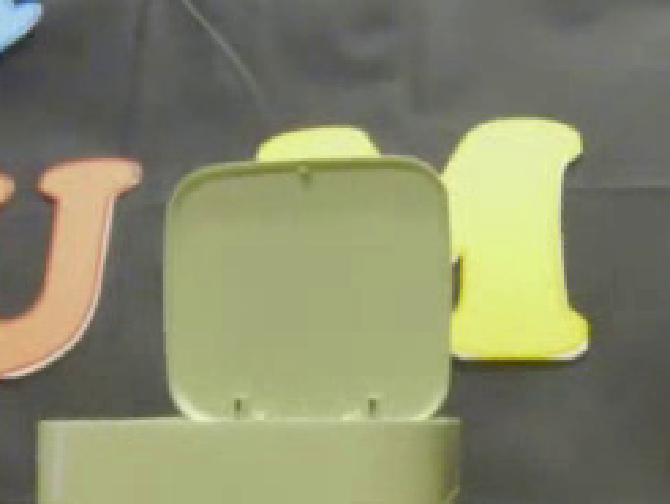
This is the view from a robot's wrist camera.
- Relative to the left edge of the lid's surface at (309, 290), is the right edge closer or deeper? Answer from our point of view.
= closer
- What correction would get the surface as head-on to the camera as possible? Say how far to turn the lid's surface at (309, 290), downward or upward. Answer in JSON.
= {"turn": "down", "degrees": 6}
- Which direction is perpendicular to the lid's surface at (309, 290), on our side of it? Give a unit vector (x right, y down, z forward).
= (-0.20, -0.16, -0.97)
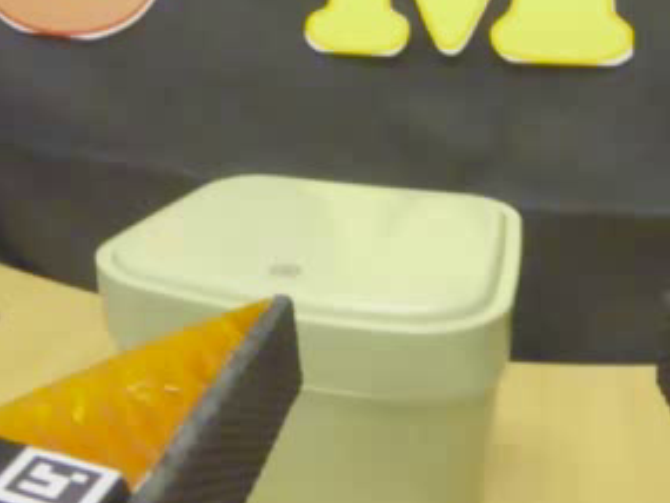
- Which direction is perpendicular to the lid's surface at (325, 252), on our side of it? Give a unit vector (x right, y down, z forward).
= (0.03, -0.92, -0.40)
